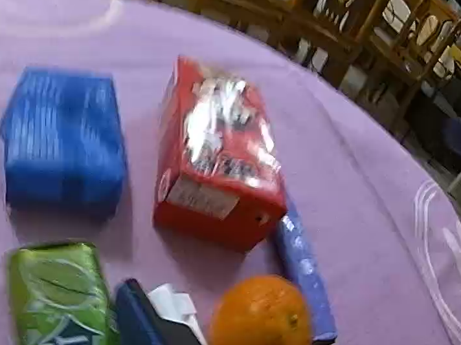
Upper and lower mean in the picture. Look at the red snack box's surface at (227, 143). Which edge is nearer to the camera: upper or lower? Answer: lower
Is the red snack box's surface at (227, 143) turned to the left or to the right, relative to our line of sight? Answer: right
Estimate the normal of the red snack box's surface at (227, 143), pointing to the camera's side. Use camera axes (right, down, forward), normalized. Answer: x=0.49, y=-0.62, z=-0.61
